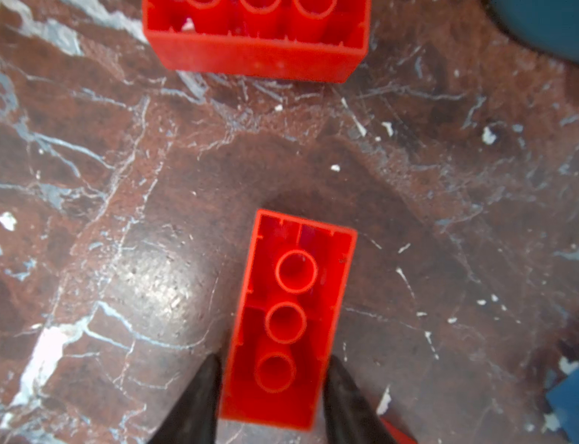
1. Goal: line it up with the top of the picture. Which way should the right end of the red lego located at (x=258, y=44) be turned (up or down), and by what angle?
turn it 3 degrees up
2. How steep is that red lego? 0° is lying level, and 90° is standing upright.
2 degrees
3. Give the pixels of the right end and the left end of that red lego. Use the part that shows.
(x=367, y=49) and (x=144, y=38)
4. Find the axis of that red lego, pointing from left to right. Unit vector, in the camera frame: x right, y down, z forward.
(0.99, 0.03, 0.11)
